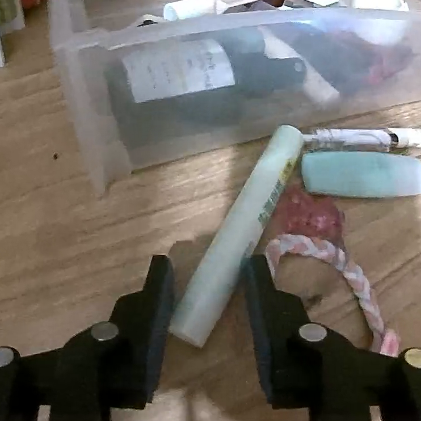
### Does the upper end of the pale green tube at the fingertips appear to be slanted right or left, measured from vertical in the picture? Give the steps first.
Ends: upper x=293, y=127; lower x=180, y=338
Result: right

